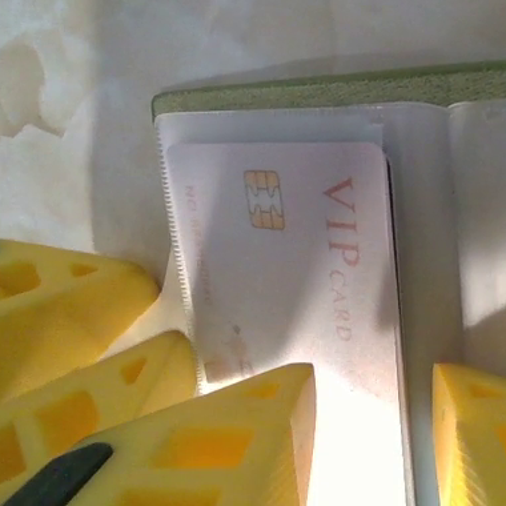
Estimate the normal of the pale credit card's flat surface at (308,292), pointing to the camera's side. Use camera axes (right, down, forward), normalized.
x=-0.68, y=0.32, z=-0.66
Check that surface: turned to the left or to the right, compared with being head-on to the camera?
left
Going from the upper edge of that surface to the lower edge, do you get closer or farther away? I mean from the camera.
farther away
